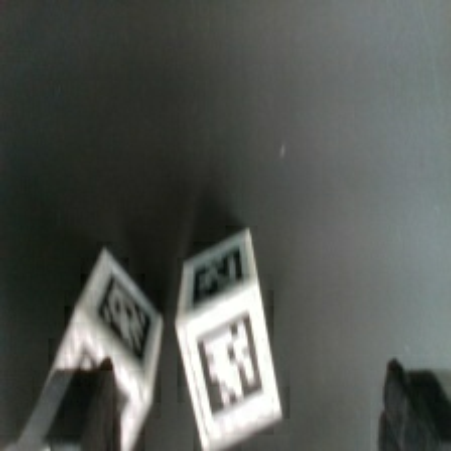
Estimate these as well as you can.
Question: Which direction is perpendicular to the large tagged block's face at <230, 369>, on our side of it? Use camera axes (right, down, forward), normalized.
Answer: x=0.04, y=0.30, z=-0.95

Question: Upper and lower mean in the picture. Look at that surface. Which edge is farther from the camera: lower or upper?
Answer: lower

